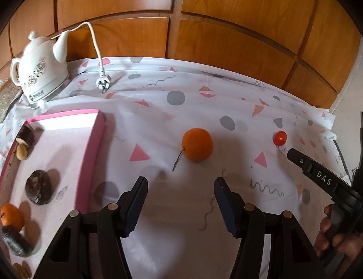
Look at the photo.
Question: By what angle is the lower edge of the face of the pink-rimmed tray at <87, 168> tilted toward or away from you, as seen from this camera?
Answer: 5 deg away from me.

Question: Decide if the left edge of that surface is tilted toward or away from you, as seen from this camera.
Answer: Toward me.

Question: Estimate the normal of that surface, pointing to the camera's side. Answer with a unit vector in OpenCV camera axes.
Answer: x=0.98, y=0.02, z=0.21

